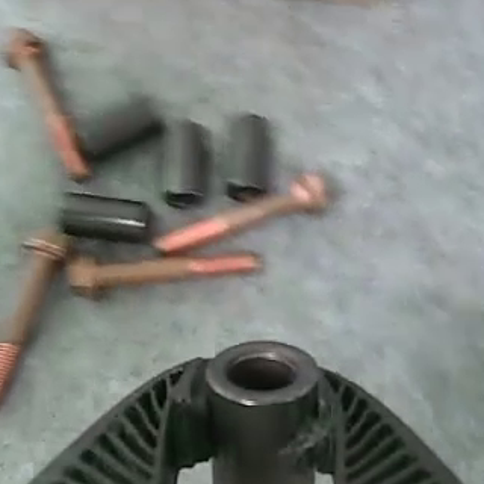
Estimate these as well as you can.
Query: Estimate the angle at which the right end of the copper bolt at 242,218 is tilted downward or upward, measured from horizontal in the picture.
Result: 20 deg upward
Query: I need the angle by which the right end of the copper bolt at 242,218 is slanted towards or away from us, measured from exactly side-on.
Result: 0 deg
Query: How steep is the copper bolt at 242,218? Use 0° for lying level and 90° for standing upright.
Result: 4 deg
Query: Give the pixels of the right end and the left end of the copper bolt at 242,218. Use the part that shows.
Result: 327,187 and 156,250
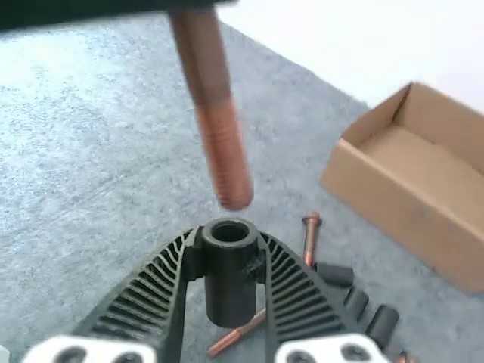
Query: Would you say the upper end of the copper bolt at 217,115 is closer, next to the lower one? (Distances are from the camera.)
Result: Yes
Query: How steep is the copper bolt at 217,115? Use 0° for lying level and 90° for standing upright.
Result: 68 deg
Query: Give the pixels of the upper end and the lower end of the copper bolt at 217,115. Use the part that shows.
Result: 194,8 and 236,210
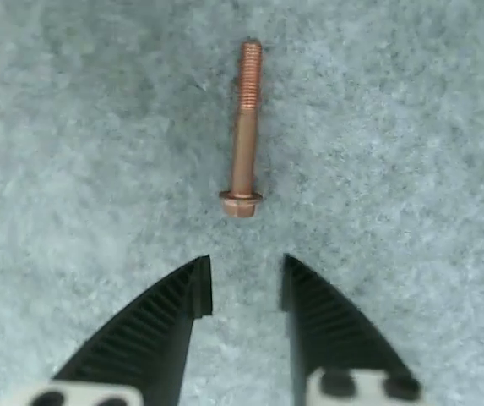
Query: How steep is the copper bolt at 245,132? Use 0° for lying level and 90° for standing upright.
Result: 3 deg
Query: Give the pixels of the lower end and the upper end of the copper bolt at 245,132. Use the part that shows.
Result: 239,217 and 252,39
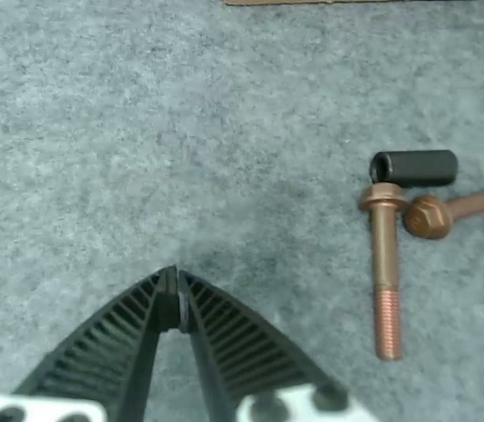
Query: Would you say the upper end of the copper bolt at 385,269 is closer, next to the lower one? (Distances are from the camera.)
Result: No
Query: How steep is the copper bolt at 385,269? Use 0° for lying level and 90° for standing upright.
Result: 5 deg
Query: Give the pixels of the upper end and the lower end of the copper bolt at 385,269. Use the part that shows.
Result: 381,183 and 390,360
